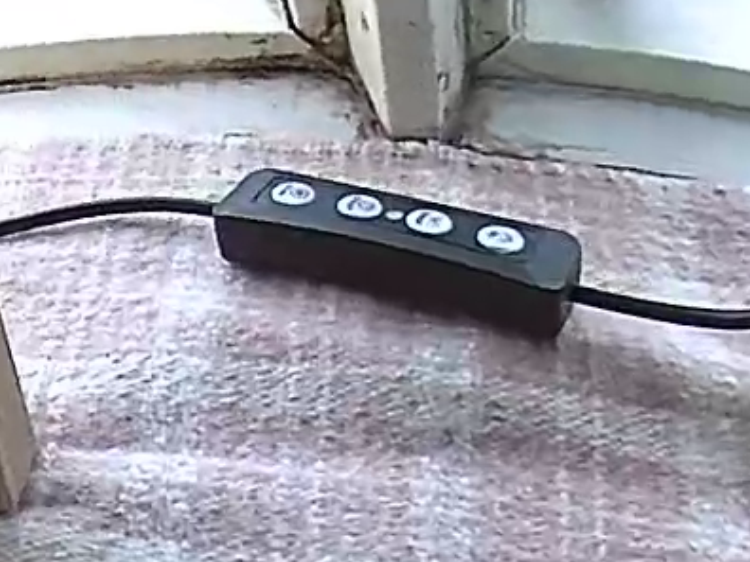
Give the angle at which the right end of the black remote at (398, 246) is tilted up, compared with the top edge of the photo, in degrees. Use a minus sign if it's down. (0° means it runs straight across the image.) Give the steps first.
Ends: right (577, 295); left (215, 209)
Result: -13
